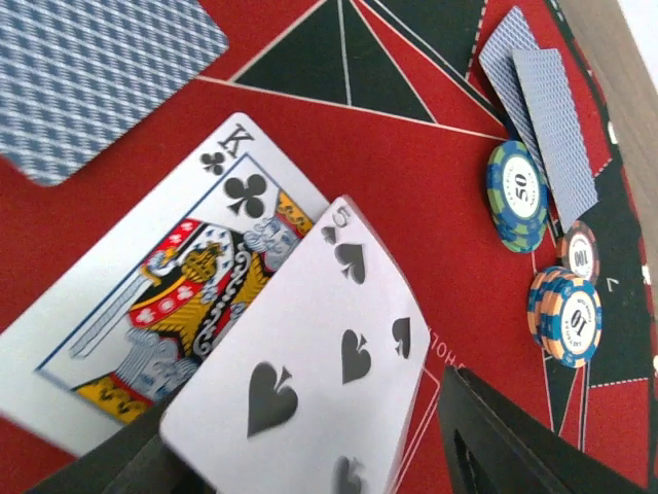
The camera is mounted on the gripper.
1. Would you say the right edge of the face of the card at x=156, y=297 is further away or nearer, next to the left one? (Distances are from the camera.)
Further away.
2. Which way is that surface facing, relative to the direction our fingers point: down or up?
Up.
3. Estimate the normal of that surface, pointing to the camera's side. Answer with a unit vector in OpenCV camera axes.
(0.55, -0.09, -0.83)
